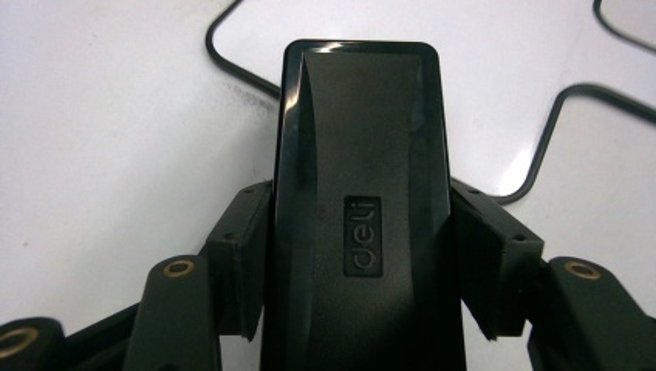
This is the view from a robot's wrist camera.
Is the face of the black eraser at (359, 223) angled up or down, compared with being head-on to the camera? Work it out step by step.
Normal (right, down, forward): x=0.02, y=-0.29, z=-0.96
Result: up
